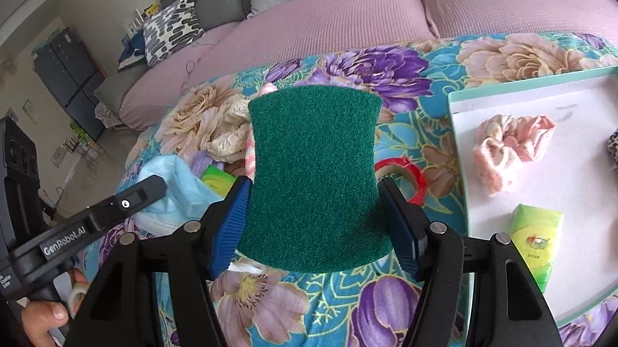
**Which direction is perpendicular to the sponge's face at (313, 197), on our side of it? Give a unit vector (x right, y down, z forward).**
x=-0.04, y=-0.14, z=-0.99

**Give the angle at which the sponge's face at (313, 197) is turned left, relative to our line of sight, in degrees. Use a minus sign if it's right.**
1

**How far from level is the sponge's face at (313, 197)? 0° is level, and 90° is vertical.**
31 degrees.

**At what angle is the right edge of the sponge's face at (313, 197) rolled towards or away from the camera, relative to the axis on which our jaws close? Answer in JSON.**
{"direction": "towards", "degrees": 2}

